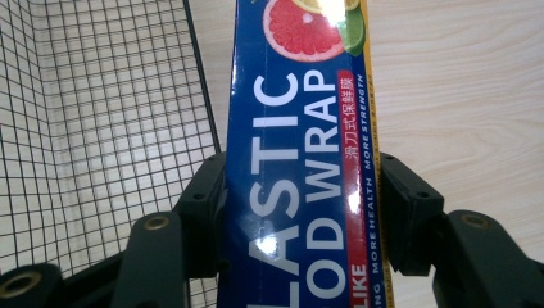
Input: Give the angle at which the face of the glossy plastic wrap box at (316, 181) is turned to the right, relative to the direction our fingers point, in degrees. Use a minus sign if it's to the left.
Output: -6
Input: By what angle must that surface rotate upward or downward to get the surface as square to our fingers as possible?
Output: turn it down by 33 deg
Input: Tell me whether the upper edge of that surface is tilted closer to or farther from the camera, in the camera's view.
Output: farther
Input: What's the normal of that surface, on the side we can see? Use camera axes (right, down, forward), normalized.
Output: (-0.08, -0.27, -0.96)
